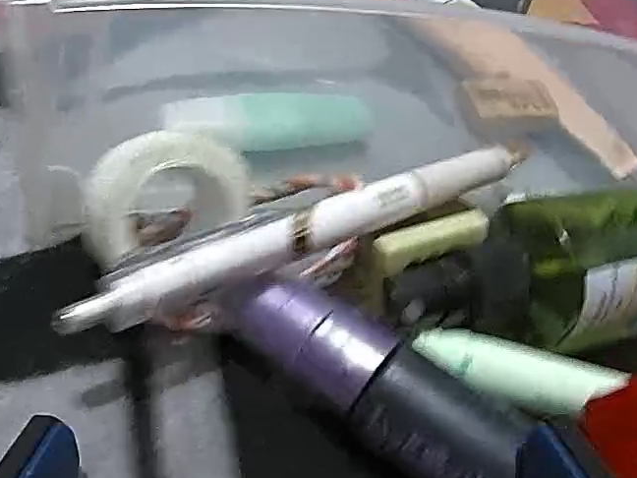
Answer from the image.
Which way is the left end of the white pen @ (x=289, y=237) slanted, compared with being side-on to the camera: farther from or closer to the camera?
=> closer to the camera
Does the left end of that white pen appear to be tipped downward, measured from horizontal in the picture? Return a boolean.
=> true
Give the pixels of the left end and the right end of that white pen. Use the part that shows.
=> (x=55, y=328) and (x=524, y=149)
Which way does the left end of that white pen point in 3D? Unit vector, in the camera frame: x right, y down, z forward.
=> (-0.81, 0.32, -0.48)
